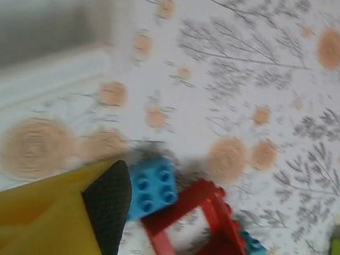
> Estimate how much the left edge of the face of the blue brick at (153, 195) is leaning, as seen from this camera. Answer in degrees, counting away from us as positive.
-20
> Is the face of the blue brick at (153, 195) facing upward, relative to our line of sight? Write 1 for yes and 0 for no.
0
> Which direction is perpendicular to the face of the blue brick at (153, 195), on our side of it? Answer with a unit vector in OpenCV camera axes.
(0.36, 0.14, -0.92)
